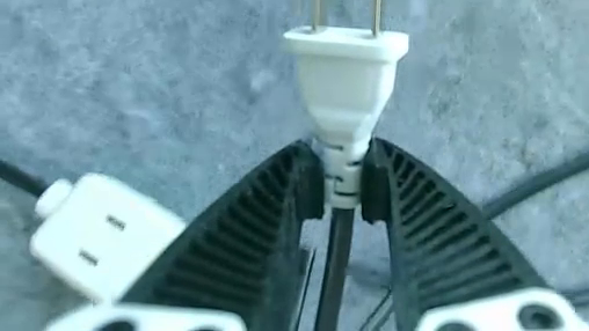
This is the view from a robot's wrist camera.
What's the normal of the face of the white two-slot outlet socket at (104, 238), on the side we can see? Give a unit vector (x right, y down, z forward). (-0.06, -0.11, -0.99)
